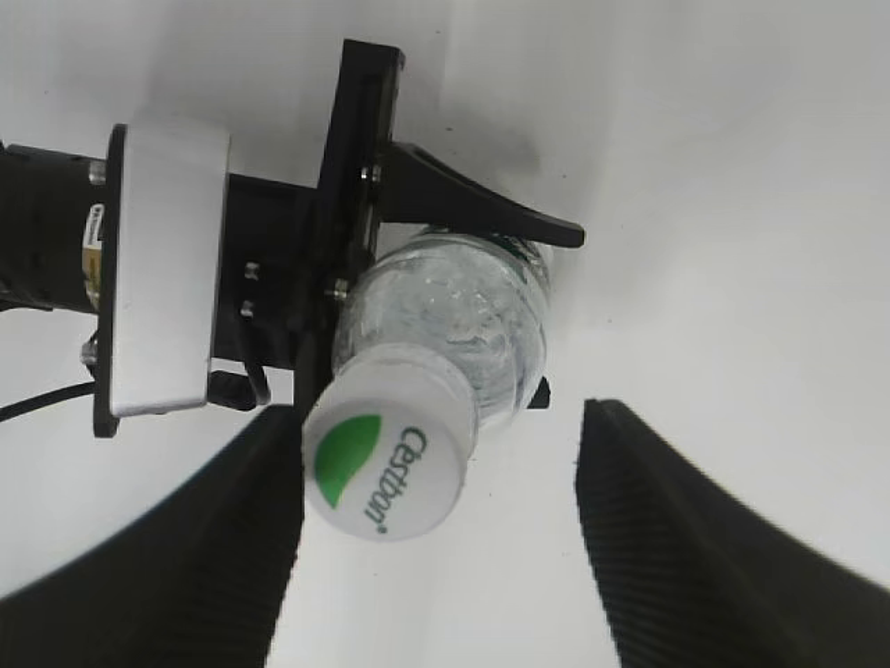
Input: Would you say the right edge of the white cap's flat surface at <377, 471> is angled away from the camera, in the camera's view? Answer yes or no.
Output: no
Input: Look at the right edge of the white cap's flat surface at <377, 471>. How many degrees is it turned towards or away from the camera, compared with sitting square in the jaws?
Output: towards by 7 deg
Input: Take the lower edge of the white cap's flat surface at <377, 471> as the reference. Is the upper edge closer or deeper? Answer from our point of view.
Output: closer
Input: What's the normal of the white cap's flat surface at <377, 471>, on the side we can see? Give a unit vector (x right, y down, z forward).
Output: x=-0.10, y=0.34, z=-0.94
